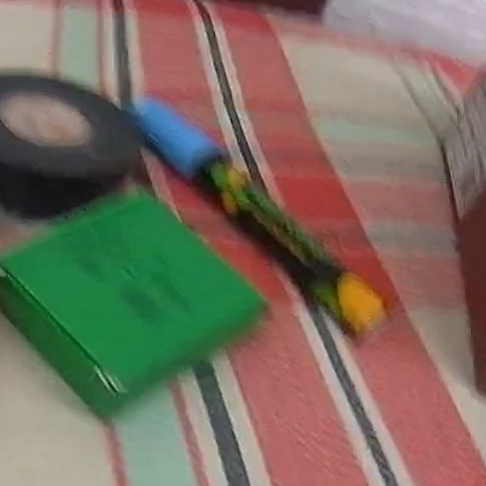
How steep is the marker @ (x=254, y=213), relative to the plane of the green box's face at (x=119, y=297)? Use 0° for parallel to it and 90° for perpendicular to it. 1°
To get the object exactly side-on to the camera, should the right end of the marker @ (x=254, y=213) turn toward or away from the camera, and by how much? turn it 27° away from the camera
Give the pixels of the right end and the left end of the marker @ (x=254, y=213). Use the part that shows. (x=372, y=329) and (x=133, y=103)
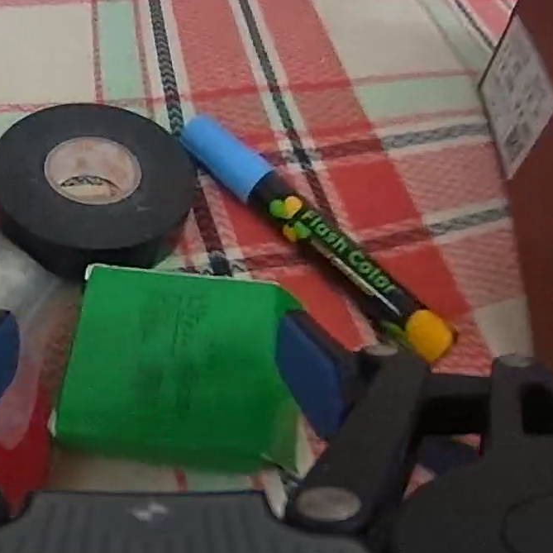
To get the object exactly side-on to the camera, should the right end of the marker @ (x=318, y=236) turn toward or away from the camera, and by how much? turn it 14° away from the camera
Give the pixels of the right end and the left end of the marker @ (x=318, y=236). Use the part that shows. (x=445, y=353) and (x=188, y=122)
